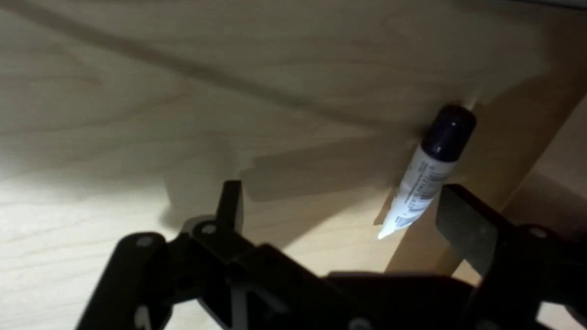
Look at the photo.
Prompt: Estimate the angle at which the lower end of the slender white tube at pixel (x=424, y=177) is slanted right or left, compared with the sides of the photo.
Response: Left by 30 deg.

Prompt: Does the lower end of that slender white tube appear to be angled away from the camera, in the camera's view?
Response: Yep.

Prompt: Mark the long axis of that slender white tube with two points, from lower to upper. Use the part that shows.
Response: (x=386, y=243) and (x=465, y=107)

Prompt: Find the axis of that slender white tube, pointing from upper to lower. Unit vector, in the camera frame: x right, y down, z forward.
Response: (-0.21, 0.76, 0.62)

